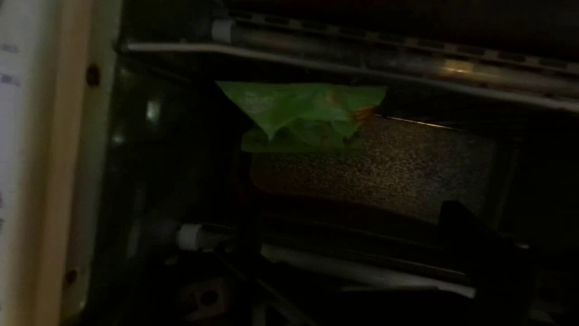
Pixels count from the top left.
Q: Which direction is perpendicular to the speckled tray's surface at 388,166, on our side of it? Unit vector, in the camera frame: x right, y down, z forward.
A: [-0.03, 0.10, -0.99]
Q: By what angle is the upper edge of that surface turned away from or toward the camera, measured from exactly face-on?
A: Toward the camera by 7 deg
